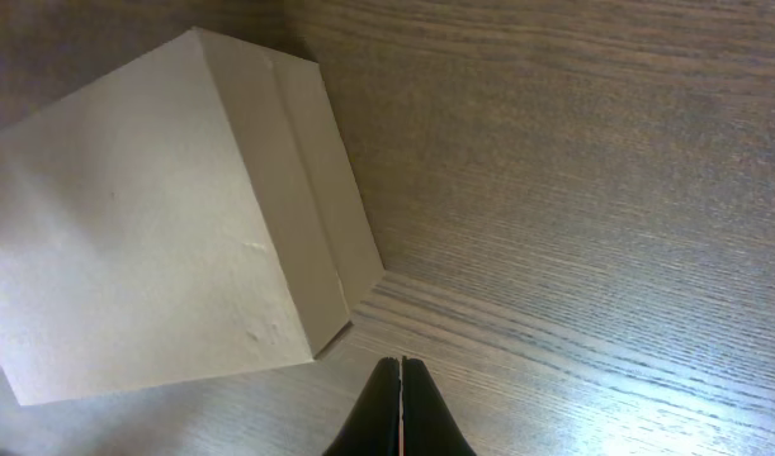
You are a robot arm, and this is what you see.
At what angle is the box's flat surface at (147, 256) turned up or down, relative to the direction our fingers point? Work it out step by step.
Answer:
Normal (right, down, forward): (-0.29, 0.24, -0.93)
Fingers: (0.04, -0.42, 0.91)
Result: up by 10°
